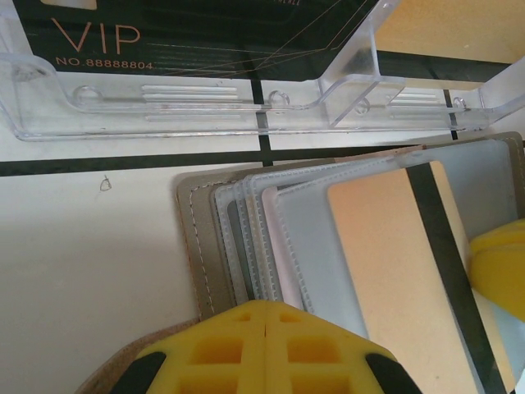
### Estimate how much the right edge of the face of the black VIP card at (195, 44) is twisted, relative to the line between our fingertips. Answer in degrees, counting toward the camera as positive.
-13

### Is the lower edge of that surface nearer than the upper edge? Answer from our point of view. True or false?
false

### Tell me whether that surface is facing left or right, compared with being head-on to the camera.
right

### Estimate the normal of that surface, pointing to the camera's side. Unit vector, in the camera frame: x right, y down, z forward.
[0.23, 0.94, -0.24]

